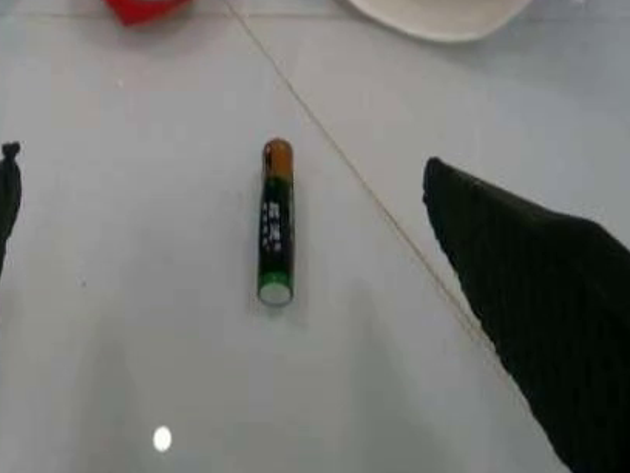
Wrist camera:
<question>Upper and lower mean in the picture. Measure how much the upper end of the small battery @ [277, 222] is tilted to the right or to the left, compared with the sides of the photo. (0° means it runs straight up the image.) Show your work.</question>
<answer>Ends: upper [278, 139]; lower [275, 306]
Result: to the right by 1°</answer>
